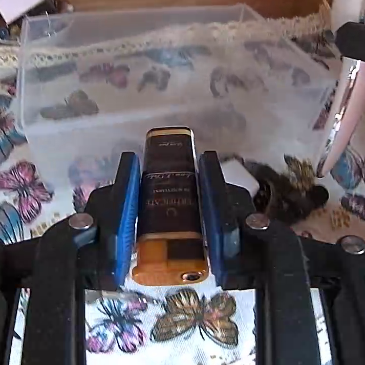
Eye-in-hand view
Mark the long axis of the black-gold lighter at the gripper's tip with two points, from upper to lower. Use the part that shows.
(x=170, y=127) and (x=168, y=286)
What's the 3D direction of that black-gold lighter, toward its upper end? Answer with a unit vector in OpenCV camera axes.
(-0.02, -0.79, 0.62)
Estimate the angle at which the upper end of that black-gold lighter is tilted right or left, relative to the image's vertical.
Right by 1°
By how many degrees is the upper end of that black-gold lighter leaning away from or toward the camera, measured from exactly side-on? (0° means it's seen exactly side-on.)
Away from the camera by 36°
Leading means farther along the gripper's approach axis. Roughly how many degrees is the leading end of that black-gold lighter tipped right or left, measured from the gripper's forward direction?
Right by 1°
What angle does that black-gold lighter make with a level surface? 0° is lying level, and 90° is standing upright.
3°
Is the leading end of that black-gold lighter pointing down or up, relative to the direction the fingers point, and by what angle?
Up by 18°
